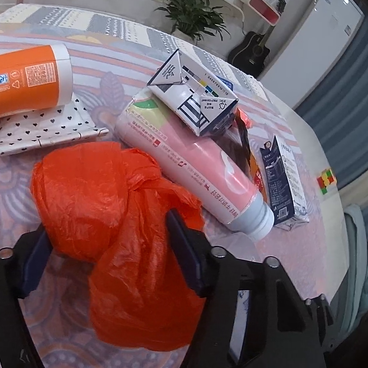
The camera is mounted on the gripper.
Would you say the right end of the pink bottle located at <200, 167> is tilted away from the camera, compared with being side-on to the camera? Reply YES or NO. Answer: YES
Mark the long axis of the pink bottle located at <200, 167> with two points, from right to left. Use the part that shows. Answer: <266, 234> and <127, 105>
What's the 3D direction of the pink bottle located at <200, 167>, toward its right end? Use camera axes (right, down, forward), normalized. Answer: [0.72, 0.62, 0.30]
